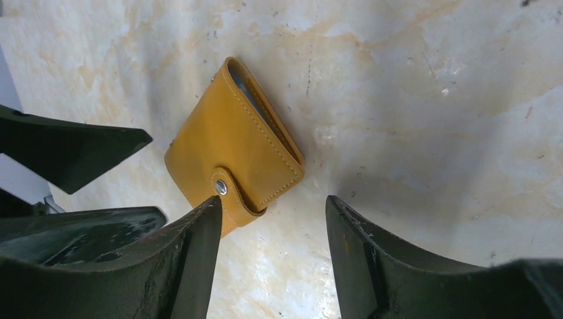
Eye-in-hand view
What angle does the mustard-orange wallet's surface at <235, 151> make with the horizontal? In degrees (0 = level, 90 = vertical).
0 degrees.
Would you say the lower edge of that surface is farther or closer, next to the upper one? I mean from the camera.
Farther.
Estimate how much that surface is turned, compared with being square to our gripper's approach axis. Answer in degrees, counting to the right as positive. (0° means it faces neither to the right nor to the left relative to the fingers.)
-41
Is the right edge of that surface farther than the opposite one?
Nope.
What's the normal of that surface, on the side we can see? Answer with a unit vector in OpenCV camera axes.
(-0.60, 0.28, -0.75)
